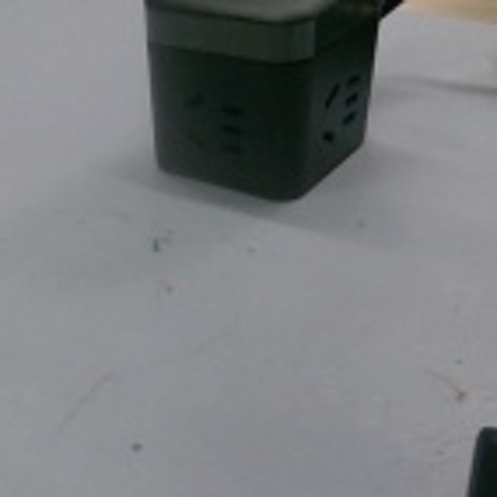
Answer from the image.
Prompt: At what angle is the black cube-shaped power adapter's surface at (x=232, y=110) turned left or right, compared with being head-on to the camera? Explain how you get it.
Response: Normal (right, down, forward): x=-0.49, y=0.46, z=-0.74
Result: Left by 32°

